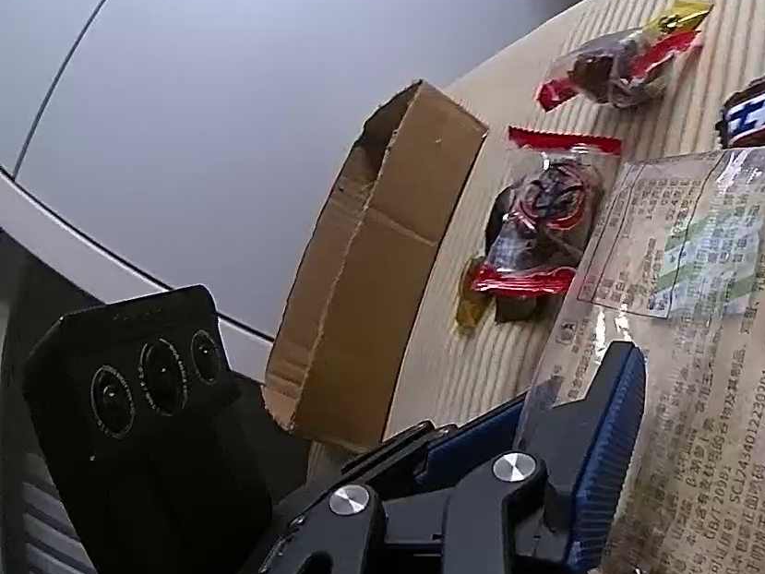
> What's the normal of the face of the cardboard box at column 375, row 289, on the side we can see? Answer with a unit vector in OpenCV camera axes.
(0.40, 0.04, -0.92)
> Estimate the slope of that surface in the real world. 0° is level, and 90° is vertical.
84 degrees
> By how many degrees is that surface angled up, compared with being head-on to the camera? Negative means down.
-3
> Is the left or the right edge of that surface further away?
The right edge
